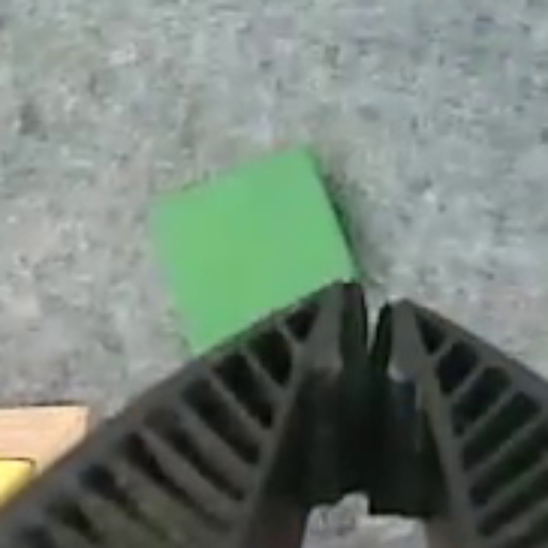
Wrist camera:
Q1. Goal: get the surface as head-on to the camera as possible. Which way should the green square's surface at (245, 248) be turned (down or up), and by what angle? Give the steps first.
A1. Normal (right, down, forward): [-0.26, -0.31, -0.92]
Result: Turn it 20 degrees down

